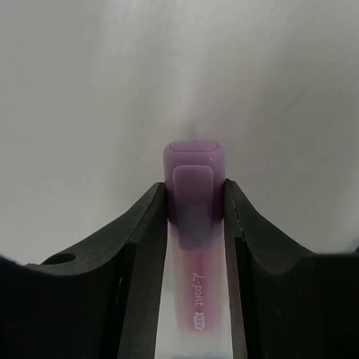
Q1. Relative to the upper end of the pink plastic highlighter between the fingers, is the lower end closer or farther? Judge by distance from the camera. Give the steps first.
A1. Ends: lower (200, 336); upper (193, 141)
Axis, upper to lower (right, down, forward): x=0.05, y=0.85, z=0.53
Result: Farther

